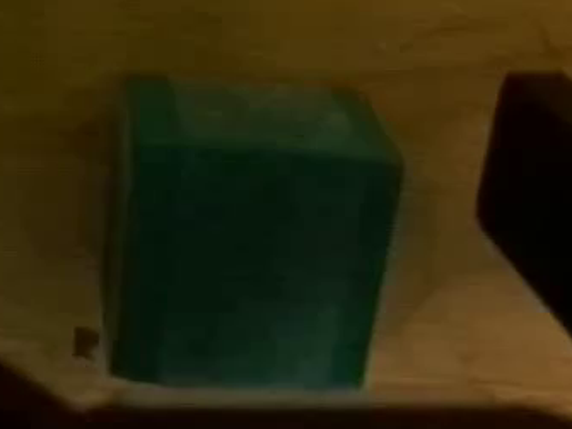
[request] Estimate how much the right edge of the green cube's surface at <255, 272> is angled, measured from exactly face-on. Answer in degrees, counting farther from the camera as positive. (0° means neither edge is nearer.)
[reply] 7
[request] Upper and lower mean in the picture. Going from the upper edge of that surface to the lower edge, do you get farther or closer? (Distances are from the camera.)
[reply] farther
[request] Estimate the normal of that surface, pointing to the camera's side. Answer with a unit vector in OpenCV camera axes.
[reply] x=0.14, y=0.39, z=-0.91
